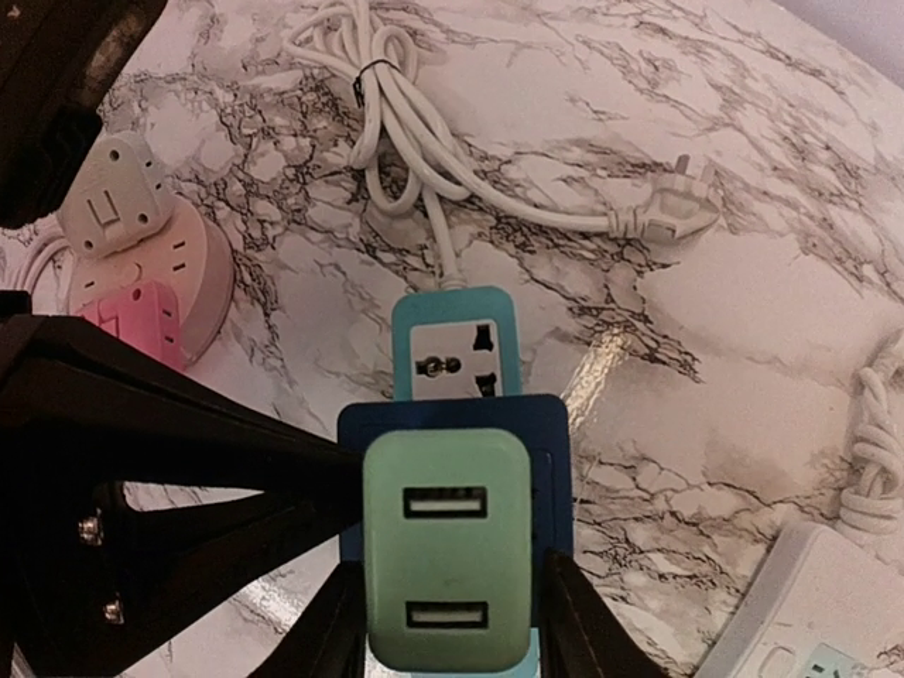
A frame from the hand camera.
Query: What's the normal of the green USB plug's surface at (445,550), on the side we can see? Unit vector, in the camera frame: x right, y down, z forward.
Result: x=-0.05, y=-0.25, z=-0.97
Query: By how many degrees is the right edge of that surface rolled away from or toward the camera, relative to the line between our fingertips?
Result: 4° toward
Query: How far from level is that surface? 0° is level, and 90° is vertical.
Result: 3°
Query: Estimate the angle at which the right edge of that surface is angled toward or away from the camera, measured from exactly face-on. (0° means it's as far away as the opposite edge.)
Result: 4° toward
